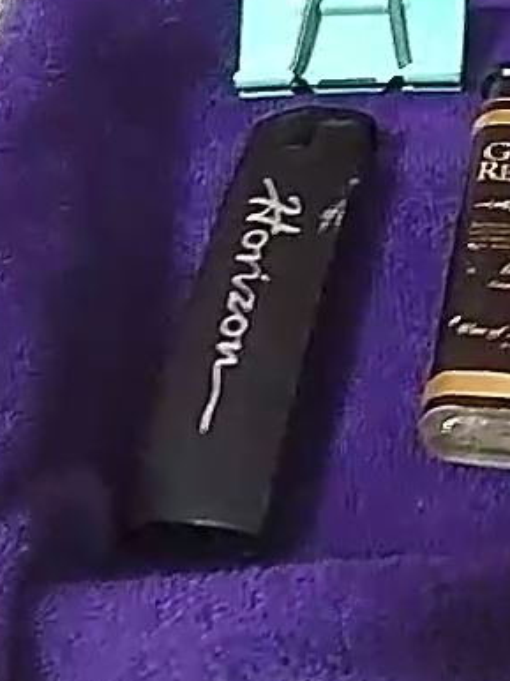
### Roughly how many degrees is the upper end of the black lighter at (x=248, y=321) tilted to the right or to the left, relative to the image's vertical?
Right by 17 degrees

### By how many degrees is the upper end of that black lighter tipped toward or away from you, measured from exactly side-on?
Away by 38 degrees

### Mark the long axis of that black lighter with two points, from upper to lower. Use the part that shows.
(x=322, y=99) and (x=188, y=547)

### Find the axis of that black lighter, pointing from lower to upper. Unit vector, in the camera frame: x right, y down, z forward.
x=0.21, y=-0.79, z=0.58

